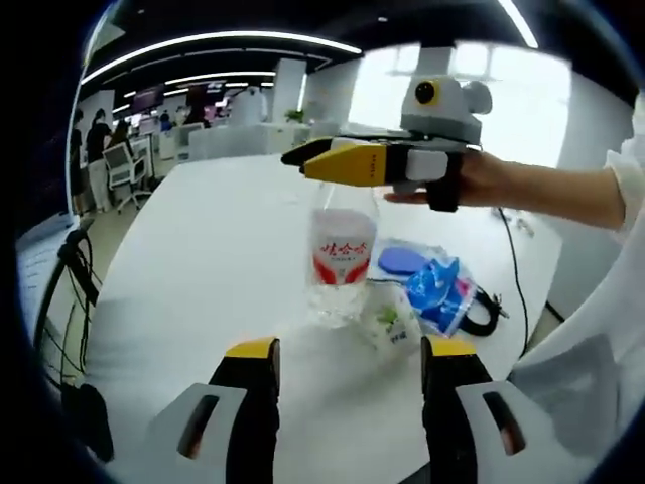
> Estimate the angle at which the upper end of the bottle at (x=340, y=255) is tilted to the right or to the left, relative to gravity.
6 degrees left.
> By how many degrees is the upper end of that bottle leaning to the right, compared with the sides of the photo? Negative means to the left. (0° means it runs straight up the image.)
5
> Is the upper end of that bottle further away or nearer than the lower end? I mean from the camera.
Nearer.
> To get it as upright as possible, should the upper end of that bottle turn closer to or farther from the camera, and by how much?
Turn it 3 degrees closer to the camera.
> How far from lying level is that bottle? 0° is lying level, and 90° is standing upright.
83 degrees.
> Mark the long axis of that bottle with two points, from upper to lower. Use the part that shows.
(x=346, y=184) and (x=334, y=326)
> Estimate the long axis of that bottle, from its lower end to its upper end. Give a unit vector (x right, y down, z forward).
(0.03, -0.87, -0.50)
